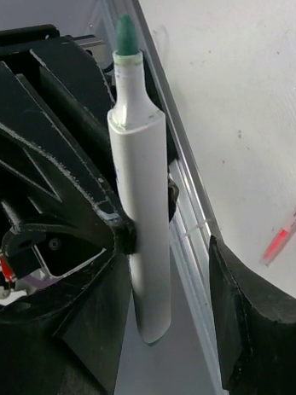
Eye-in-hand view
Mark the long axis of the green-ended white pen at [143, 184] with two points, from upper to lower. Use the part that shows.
[125, 15] and [160, 342]

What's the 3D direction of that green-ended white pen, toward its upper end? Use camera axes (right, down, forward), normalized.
(-0.08, -0.79, -0.60)

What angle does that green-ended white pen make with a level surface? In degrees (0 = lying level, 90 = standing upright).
20 degrees

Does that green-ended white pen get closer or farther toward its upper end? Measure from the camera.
closer

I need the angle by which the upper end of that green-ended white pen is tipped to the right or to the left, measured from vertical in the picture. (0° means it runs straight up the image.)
6 degrees left

